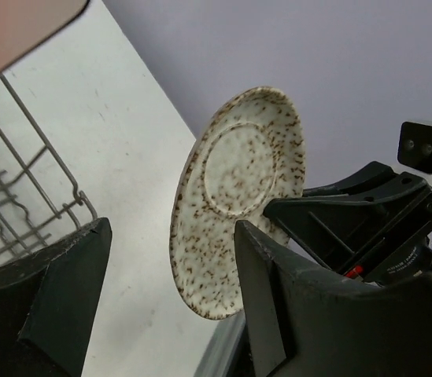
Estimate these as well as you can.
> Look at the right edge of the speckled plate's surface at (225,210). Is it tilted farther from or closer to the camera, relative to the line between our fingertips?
Farther from the camera.
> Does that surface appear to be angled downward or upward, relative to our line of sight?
Downward.
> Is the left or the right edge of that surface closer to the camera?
The left edge.
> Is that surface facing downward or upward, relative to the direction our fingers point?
Upward.
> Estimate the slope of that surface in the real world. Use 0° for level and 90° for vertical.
41 degrees.
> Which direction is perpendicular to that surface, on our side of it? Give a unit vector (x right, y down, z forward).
[0.56, 0.26, -0.79]
